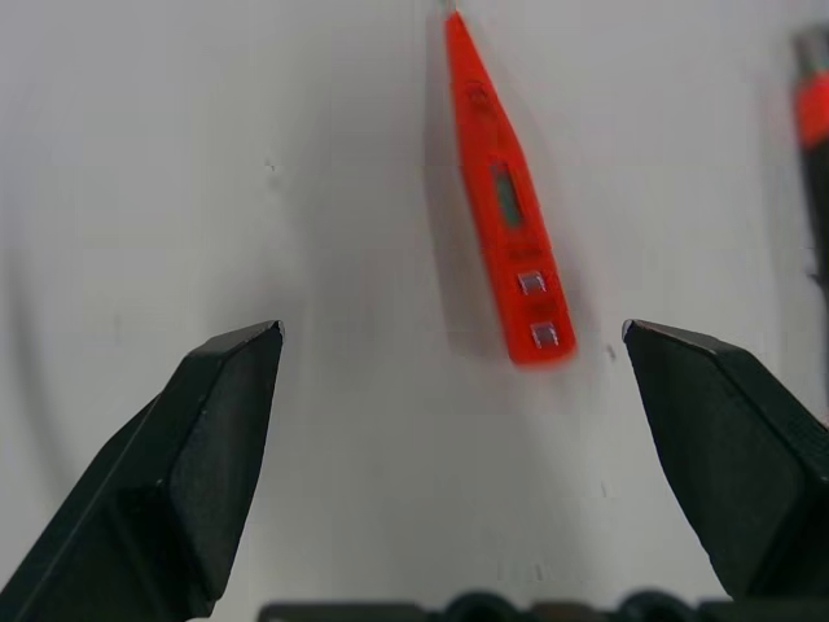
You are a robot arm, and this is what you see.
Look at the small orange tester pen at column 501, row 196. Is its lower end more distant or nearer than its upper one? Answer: nearer
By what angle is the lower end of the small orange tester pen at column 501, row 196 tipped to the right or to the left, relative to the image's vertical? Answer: to the right by 15 deg
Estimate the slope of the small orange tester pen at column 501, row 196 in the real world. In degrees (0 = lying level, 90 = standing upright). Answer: 3 deg
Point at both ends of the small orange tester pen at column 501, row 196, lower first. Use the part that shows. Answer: column 545, row 364 and column 452, row 11
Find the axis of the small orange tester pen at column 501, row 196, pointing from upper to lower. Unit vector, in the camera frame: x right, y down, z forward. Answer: (0.21, 0.96, -0.18)
